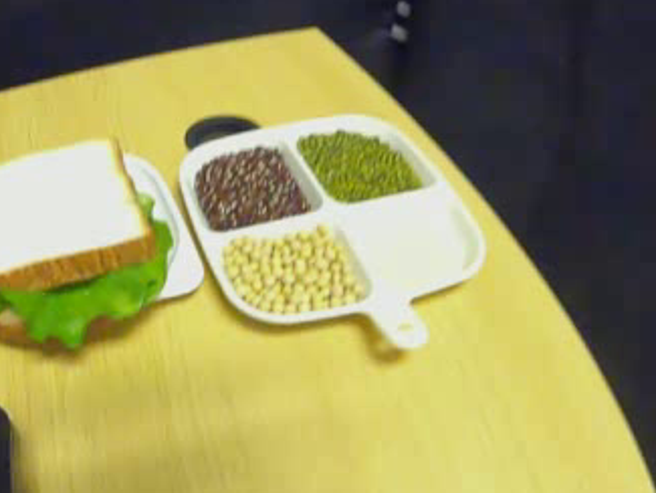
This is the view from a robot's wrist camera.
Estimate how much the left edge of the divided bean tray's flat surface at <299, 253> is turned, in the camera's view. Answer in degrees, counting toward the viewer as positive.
1
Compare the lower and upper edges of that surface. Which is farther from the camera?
the upper edge
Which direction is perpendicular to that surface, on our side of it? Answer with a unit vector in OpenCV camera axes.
(0.05, -0.66, -0.75)
